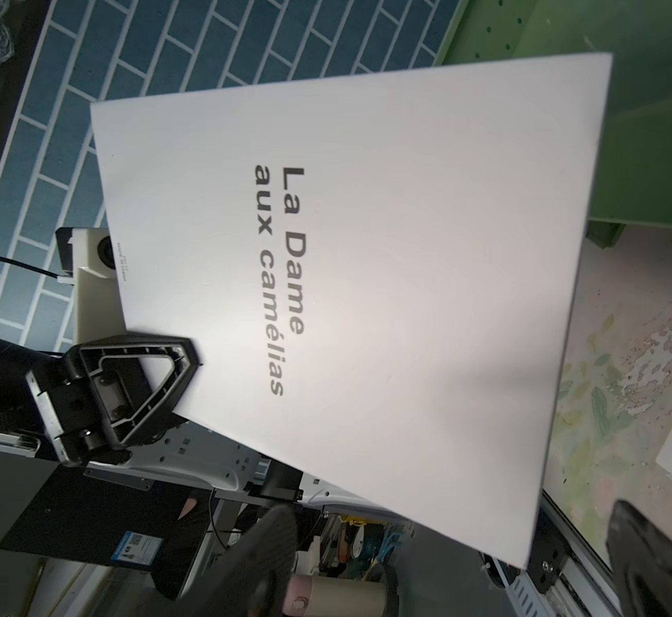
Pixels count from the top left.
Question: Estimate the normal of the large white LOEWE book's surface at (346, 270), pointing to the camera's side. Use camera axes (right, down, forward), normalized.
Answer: (-0.64, 0.18, -0.75)

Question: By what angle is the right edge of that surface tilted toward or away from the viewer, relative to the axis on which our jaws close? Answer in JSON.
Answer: {"direction": "toward", "degrees": 23}

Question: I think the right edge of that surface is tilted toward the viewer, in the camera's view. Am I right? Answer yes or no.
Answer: yes

